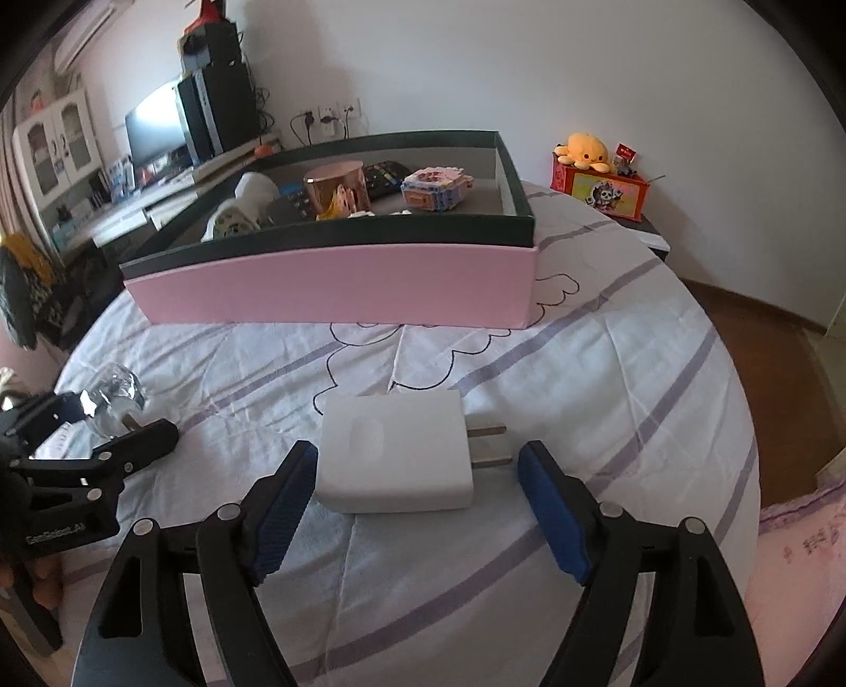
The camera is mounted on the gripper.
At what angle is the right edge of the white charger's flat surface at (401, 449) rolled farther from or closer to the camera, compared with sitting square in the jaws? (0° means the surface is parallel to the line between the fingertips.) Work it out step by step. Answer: Normal (right, down, forward): x=-0.08, y=-0.67, z=-0.74
Line between the fingertips: x=1.00, y=0.00, z=0.02
Result: Closer to the camera by 6 deg
